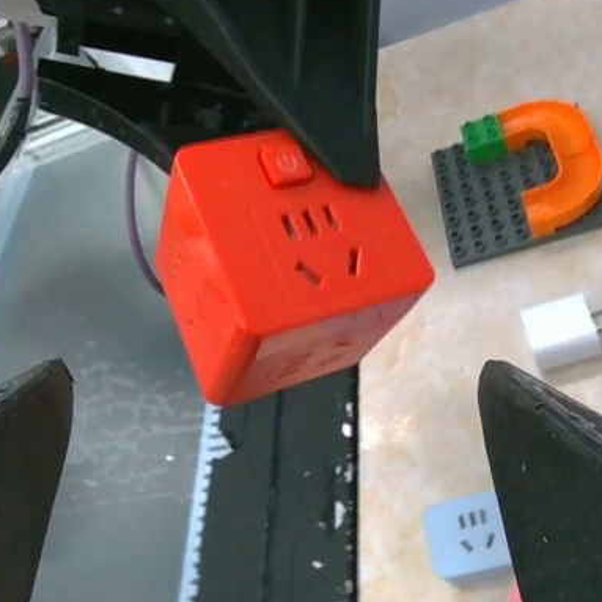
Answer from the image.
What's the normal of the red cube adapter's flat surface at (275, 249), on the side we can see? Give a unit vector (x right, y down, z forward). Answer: [0.28, -0.40, -0.87]
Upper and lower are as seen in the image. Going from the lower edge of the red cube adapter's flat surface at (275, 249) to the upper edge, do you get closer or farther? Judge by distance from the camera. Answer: Farther.
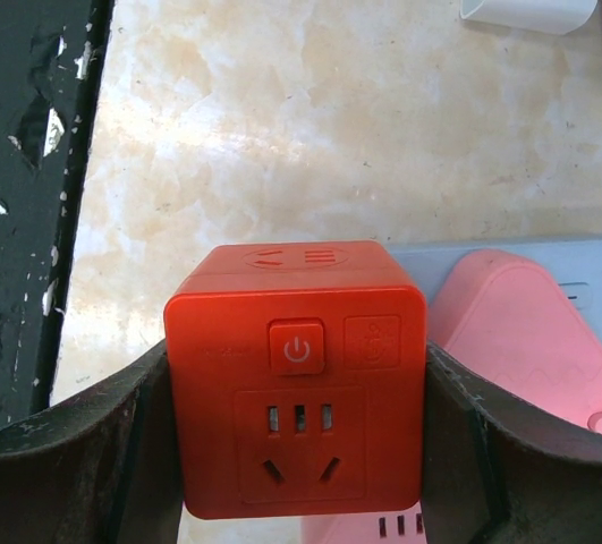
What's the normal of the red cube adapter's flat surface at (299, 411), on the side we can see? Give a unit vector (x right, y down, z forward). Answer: [-0.01, 0.22, -0.98]
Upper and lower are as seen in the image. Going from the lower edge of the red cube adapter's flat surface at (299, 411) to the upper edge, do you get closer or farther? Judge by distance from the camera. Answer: Closer.
